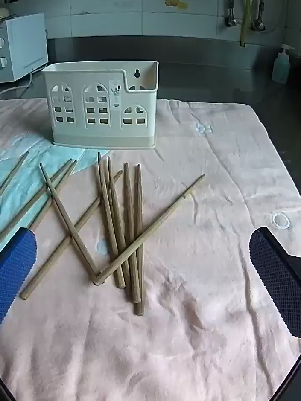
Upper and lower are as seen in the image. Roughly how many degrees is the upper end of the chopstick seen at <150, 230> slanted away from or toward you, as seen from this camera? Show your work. Ends: upper <203, 174>; lower <94, 283>
Axis, lower to upper (right, down, forward): [0.56, -0.50, 0.66]
Result: 41 degrees away from me
